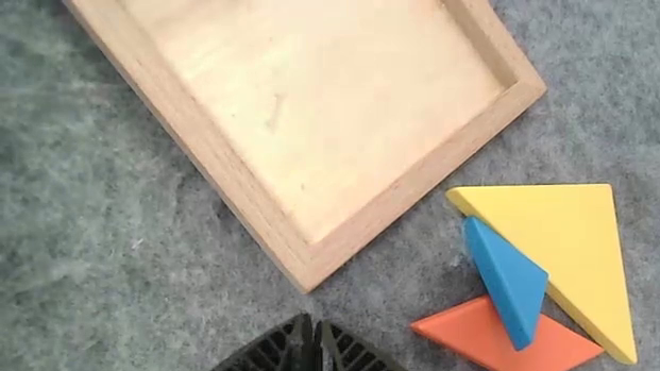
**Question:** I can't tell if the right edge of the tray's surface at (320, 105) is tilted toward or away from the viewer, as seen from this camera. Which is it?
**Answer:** away from the viewer

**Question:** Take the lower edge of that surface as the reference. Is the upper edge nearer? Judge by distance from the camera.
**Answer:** no

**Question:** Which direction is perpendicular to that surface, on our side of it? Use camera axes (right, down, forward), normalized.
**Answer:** (0.27, -0.26, -0.93)

